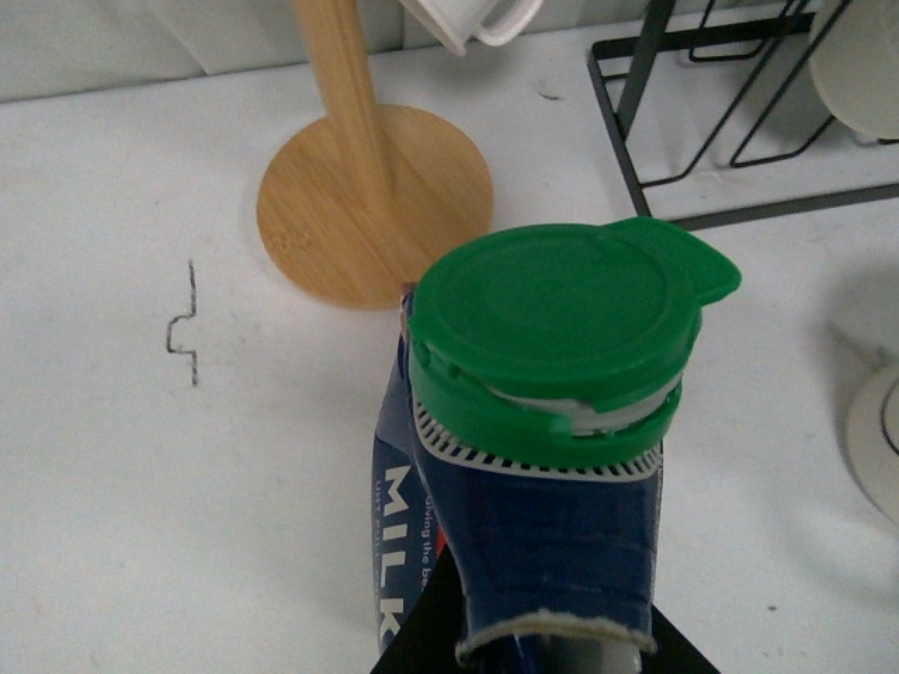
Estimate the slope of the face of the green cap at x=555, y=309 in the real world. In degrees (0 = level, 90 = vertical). 20 degrees
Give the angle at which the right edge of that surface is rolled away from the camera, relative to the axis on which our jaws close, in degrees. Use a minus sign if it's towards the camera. -6
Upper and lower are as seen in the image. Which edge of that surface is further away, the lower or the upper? upper
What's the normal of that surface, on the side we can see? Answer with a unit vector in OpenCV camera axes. [-0.08, -0.65, -0.75]
